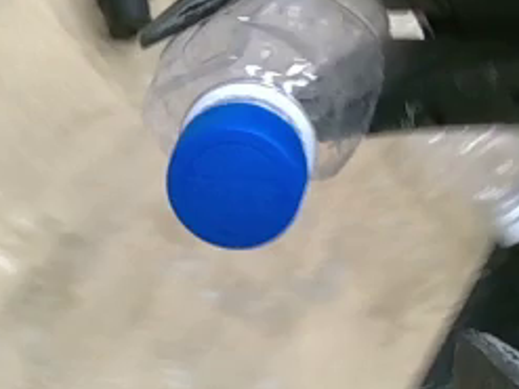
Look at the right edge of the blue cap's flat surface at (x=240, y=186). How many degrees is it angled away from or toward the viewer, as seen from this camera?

toward by 7 degrees

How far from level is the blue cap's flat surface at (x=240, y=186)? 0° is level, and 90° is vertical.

57 degrees

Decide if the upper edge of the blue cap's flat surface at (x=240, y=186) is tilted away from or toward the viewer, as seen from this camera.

toward

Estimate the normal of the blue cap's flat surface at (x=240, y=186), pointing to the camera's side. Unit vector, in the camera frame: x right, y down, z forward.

[-0.09, 0.34, -0.94]

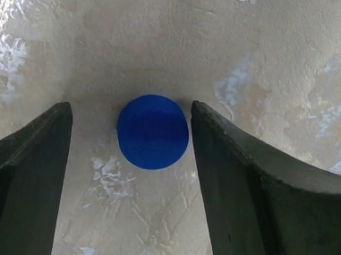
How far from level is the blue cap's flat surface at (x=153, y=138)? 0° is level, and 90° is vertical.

4 degrees

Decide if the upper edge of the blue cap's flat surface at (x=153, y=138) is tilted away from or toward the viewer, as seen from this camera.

toward

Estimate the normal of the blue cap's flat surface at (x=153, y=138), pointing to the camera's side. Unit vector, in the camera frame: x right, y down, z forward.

[0.17, 0.41, -0.90]

